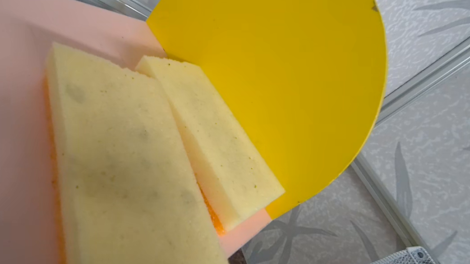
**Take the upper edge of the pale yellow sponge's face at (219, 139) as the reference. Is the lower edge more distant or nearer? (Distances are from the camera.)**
Nearer.

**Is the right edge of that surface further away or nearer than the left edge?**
Further away.

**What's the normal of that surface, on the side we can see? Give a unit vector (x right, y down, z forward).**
(0.71, -0.58, -0.40)

